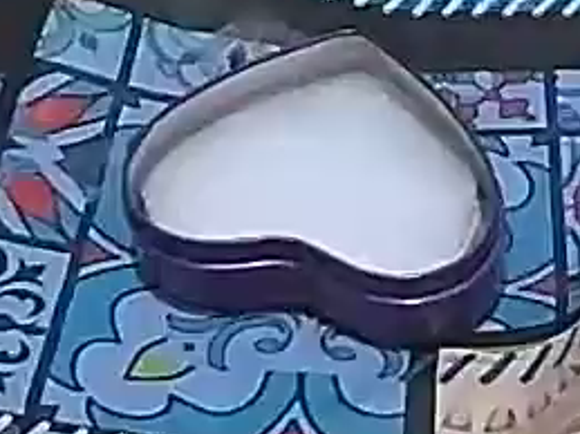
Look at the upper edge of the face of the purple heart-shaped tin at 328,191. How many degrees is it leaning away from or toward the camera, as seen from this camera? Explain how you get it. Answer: Normal (right, down, forward): [-0.06, -0.63, -0.77]
Result: 41° away
